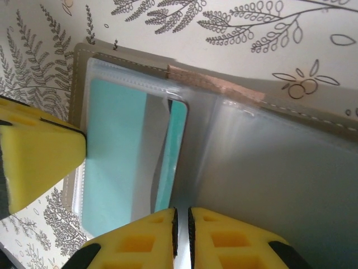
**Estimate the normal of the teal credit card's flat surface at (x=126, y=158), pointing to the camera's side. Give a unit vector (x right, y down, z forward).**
[-0.50, 0.19, -0.84]

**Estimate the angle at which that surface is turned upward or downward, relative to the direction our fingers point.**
13 degrees upward

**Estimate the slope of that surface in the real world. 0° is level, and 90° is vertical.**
1 degree

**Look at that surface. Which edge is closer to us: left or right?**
the right edge

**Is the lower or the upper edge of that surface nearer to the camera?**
the upper edge

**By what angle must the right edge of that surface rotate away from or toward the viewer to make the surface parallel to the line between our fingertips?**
turn it 30 degrees away from the viewer

